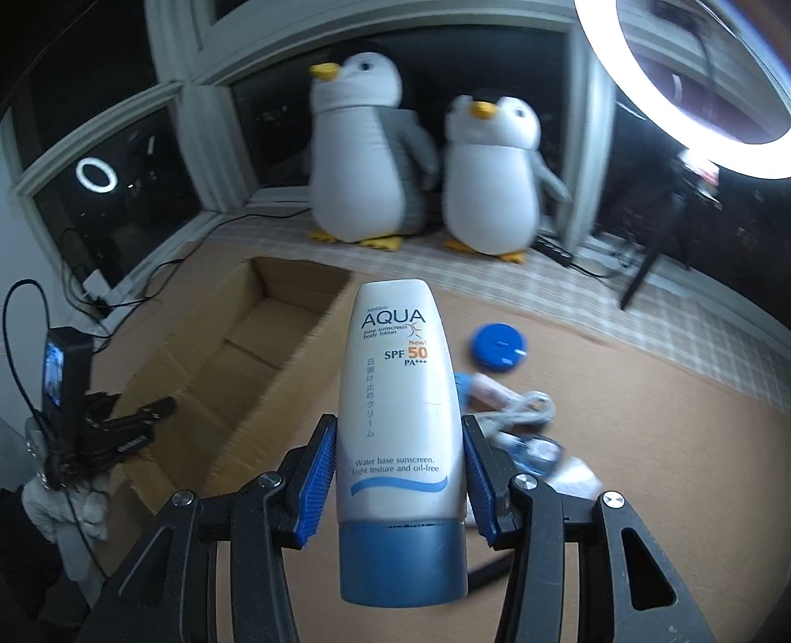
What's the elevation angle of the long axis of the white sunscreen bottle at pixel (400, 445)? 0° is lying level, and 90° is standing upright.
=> 6°
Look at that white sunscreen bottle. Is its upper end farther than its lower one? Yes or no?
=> yes
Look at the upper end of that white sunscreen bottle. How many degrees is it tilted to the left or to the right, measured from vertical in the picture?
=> 1° left
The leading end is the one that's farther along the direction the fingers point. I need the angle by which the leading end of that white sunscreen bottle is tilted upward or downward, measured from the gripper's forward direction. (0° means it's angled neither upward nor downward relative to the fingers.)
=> 41° up
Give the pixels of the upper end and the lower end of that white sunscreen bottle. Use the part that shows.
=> (396, 280) and (404, 607)
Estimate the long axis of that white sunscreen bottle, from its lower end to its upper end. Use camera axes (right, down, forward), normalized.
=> (-0.02, -0.78, 0.62)
